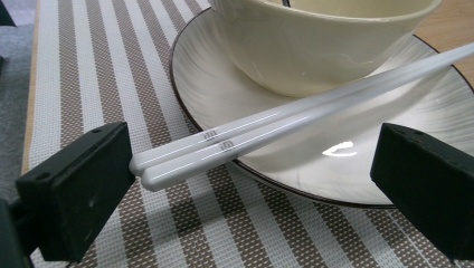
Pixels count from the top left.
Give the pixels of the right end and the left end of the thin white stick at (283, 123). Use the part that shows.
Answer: (473, 44) and (138, 183)
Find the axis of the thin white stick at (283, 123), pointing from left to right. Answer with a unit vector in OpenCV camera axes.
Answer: (0.86, -0.35, 0.37)
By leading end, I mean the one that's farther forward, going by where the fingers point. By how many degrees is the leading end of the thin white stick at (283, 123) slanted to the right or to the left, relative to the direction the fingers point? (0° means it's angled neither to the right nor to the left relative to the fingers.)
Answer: 62° right
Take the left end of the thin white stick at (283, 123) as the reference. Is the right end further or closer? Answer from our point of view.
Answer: Further
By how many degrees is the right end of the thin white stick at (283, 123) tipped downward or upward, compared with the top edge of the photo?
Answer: 23° up
